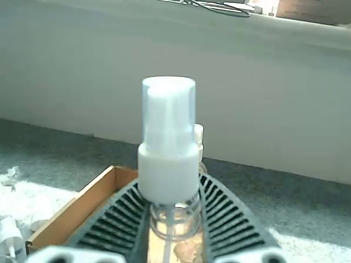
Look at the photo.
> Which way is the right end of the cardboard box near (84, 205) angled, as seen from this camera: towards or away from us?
away from us
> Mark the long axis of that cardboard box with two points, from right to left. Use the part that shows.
(131, 164) and (27, 254)
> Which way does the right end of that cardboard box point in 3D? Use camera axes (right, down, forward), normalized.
[0.34, -0.31, 0.89]
